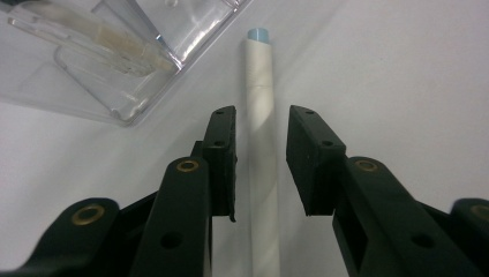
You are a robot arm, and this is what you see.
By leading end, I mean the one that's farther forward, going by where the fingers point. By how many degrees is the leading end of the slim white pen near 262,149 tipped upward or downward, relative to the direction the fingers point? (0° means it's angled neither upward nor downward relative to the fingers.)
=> 71° upward.
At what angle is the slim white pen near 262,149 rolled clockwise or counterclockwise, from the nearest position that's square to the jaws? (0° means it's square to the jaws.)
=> 2° counterclockwise.
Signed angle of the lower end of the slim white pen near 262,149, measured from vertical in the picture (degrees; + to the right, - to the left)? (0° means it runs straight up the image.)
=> 2
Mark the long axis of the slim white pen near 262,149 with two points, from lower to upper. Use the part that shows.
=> 266,276 and 258,28
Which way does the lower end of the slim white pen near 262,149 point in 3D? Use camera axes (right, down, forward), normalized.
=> x=0.03, y=1.00, z=-0.03
